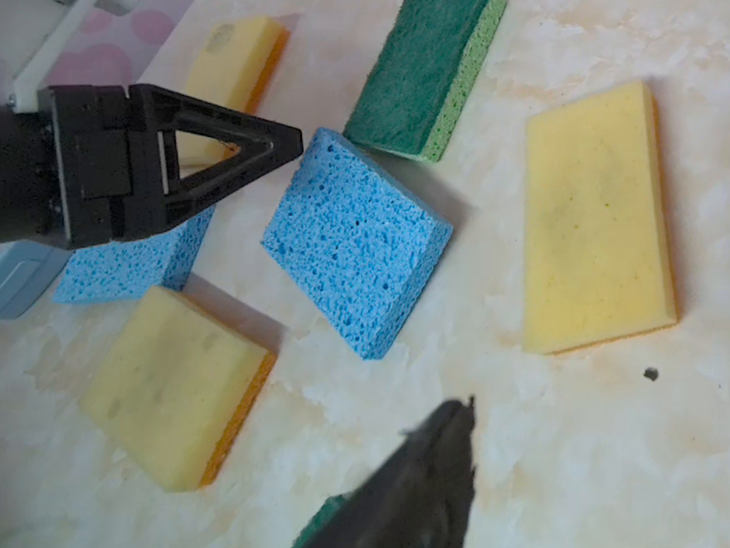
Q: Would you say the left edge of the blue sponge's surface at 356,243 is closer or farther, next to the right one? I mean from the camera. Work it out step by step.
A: Normal (right, down, forward): (-0.76, -0.10, -0.65)
Result: farther
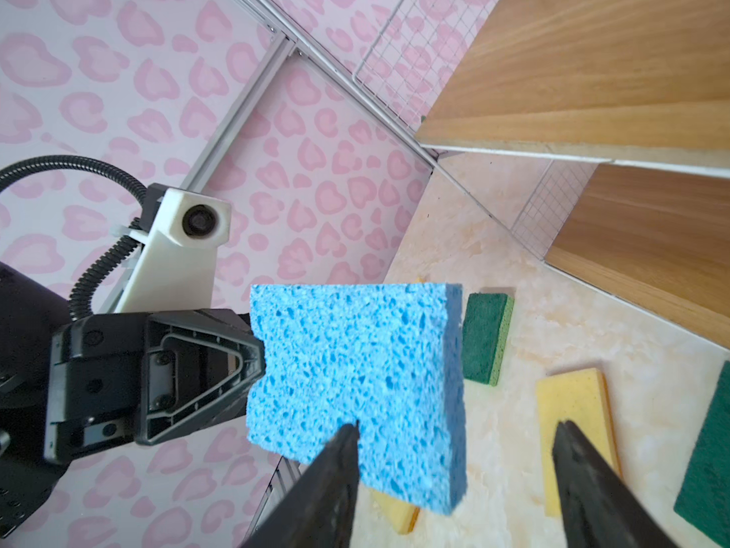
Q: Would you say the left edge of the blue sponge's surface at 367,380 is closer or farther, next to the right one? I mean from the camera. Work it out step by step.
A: Normal (right, down, forward): (-0.67, -0.04, -0.74)
Result: farther
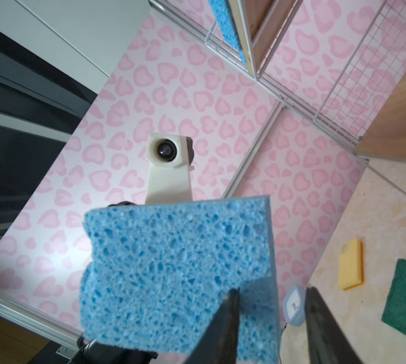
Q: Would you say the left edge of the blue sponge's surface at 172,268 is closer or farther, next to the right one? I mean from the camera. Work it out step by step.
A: Normal (right, down, forward): (-0.53, 0.07, -0.84)
Result: farther
